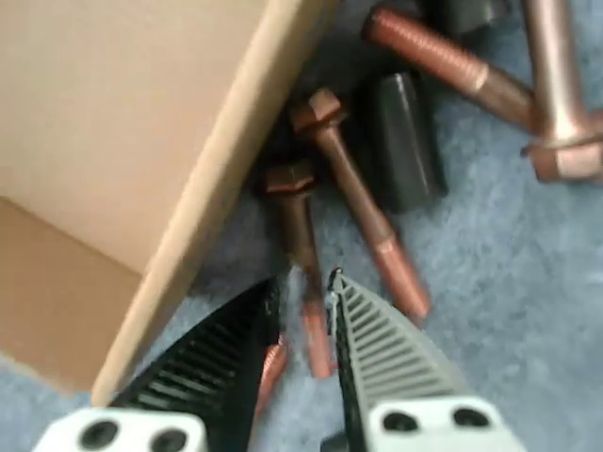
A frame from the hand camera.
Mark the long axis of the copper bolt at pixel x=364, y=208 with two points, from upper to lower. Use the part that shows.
x=307, y=97 and x=422, y=320
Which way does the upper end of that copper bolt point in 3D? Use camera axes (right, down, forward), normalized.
(-0.48, -0.83, -0.29)
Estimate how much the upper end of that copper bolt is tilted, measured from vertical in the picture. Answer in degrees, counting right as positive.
-27
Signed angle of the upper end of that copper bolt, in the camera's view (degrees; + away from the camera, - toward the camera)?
-21
